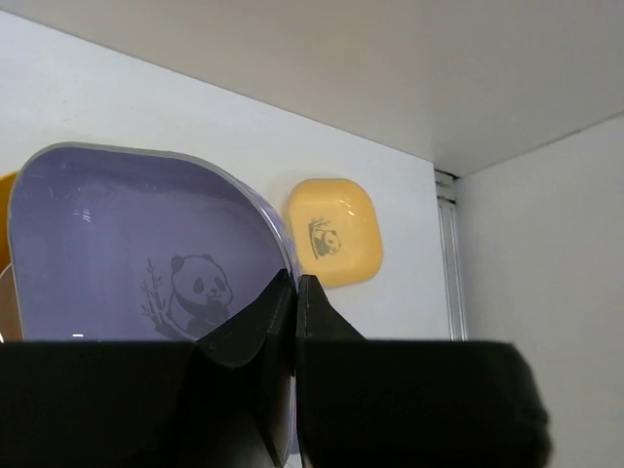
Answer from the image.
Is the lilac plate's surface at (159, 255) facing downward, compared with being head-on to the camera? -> yes
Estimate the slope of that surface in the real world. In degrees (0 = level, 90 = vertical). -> 49 degrees
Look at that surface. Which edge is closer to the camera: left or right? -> the right edge
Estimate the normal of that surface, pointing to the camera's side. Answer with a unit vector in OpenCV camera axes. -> [-0.17, 0.18, -0.97]
